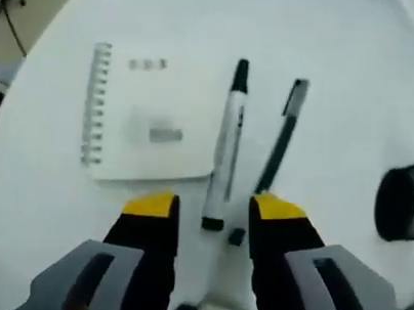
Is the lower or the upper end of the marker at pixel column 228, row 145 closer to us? Lower.
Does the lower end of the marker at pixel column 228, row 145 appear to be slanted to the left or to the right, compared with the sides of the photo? Left.
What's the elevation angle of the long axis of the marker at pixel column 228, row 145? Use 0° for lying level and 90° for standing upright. 2 degrees.
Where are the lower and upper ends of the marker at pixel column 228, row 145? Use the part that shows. column 210, row 231 and column 243, row 59
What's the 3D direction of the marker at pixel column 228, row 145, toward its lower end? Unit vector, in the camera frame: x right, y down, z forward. [-0.21, 0.97, -0.15]
